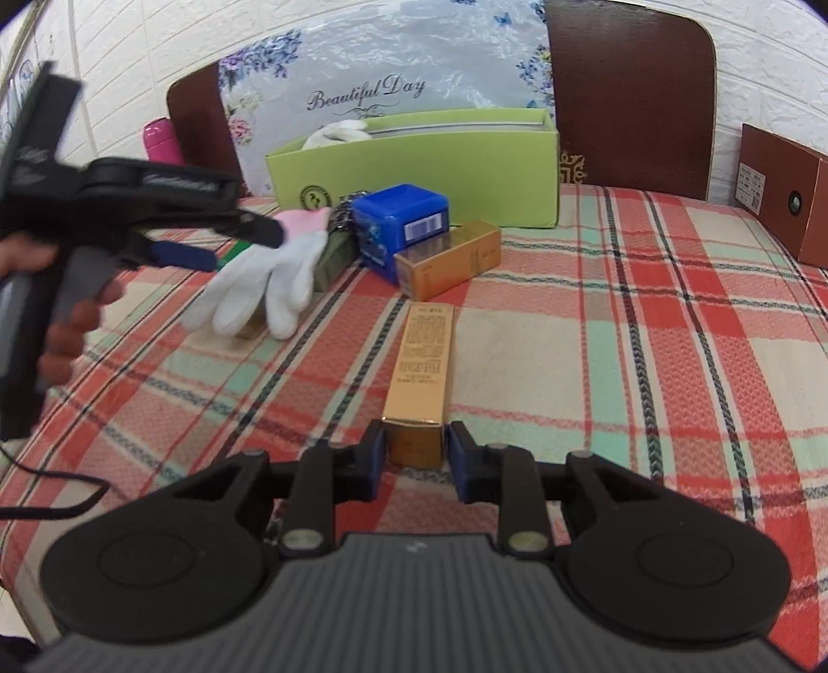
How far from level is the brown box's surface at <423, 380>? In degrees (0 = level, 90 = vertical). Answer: 2 degrees.
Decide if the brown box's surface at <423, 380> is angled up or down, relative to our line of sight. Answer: Up.
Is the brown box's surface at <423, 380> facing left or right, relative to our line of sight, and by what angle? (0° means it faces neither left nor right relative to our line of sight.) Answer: Left by 6 degrees.
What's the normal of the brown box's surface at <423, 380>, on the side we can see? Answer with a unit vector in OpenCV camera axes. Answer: (-0.08, -0.78, -0.62)
